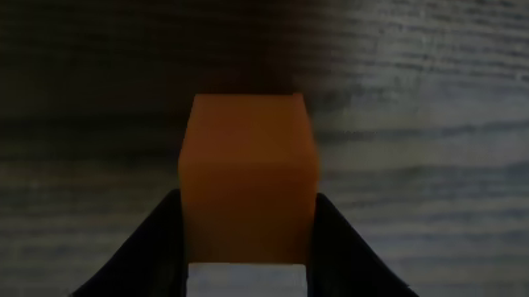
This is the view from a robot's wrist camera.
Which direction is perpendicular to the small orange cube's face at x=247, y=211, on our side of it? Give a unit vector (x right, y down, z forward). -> [0.04, 0.50, -0.86]
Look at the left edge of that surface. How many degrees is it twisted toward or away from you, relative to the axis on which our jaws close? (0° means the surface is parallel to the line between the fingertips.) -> 4 deg toward me
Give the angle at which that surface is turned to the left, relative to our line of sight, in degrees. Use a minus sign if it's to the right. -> -1
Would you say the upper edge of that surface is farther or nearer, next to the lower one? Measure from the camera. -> Nearer
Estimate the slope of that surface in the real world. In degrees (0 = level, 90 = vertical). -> 3 deg
